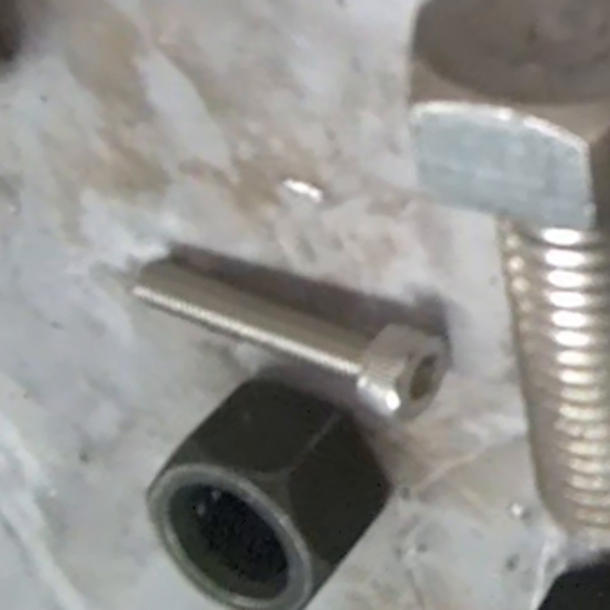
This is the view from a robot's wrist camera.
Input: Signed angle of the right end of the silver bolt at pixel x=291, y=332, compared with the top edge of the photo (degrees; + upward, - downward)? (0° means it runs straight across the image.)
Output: -21
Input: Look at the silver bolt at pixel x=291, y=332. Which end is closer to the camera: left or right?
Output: right
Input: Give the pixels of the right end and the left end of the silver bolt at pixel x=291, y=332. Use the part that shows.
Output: x=437, y=388 and x=135, y=271
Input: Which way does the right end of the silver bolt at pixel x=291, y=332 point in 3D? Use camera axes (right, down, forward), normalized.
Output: (0.76, 0.32, -0.56)
